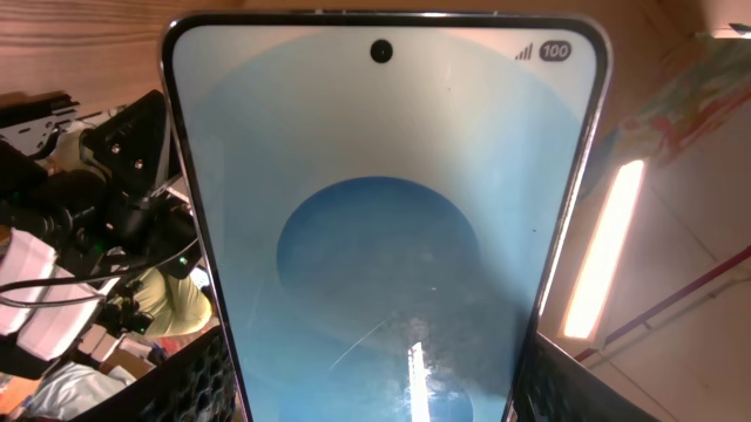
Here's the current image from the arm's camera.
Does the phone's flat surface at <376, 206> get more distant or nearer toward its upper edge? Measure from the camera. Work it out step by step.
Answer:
Normal (right, down, forward): (-0.04, 0.41, -0.91)
Result: nearer
